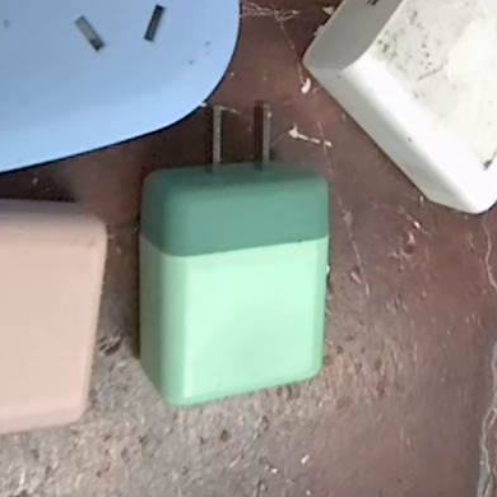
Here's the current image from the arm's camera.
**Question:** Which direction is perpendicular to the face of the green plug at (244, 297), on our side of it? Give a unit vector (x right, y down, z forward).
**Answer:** (0.38, 0.25, -0.89)

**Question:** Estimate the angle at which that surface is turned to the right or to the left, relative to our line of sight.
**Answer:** 23 deg to the right

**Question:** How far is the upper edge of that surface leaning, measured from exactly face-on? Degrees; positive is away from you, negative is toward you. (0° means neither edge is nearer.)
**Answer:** -18

